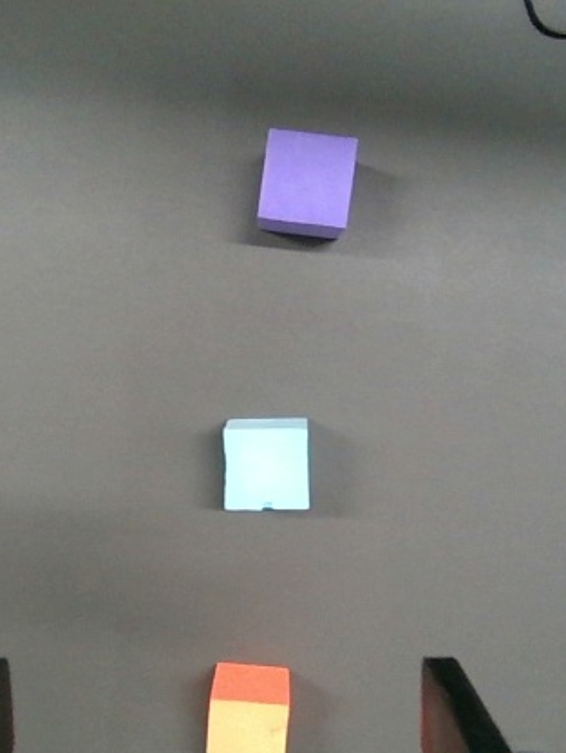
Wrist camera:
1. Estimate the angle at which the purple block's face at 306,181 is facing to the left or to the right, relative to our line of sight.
2° right
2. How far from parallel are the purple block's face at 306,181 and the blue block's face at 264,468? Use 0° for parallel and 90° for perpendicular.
4°
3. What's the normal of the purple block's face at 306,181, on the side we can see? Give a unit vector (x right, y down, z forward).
x=0.00, y=0.04, z=-1.00
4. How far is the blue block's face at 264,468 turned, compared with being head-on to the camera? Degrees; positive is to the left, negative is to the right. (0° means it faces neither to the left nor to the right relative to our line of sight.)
0
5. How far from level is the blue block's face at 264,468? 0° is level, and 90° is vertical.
5°
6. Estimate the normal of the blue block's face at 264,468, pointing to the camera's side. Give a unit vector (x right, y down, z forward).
x=0.03, y=-0.03, z=-1.00
